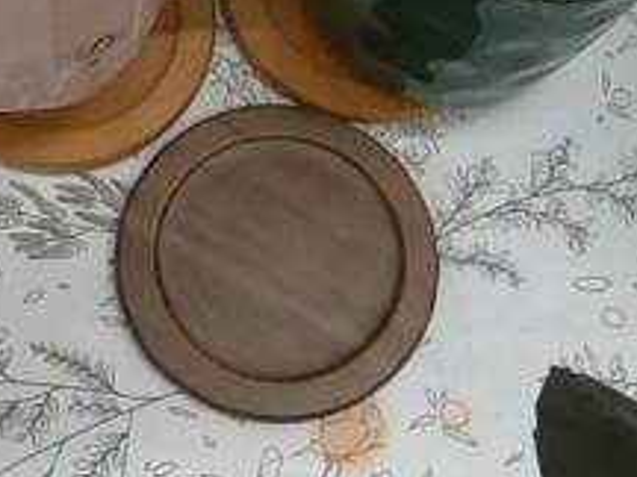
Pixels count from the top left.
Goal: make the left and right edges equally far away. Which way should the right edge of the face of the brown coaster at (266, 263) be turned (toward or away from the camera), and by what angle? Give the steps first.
Normal (right, down, forward): x=0.15, y=-0.23, z=-0.96
Result: Turn it 6° toward the camera
